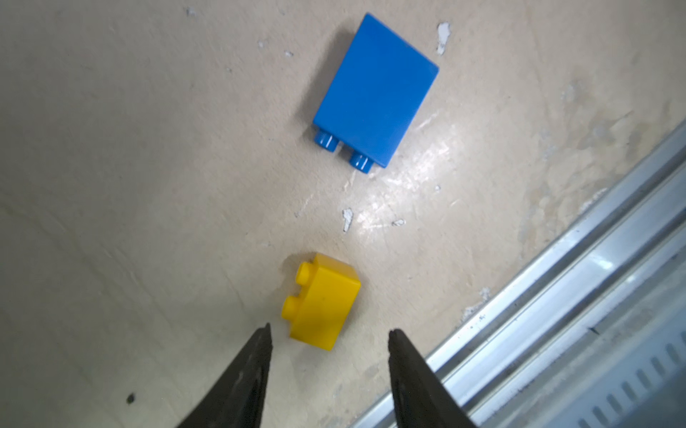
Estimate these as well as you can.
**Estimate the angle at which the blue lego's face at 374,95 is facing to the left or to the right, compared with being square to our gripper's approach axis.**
Right by 6 degrees.

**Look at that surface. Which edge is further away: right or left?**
Right.

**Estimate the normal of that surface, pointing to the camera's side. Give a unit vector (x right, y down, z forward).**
(0.16, 0.22, -0.96)

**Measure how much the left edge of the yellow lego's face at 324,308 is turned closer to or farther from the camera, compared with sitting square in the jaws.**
Closer by 5 degrees.

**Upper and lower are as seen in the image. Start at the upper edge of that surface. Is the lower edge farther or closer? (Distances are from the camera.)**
Farther.

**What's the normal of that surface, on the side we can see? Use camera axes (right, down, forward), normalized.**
(0.14, 0.23, -0.96)

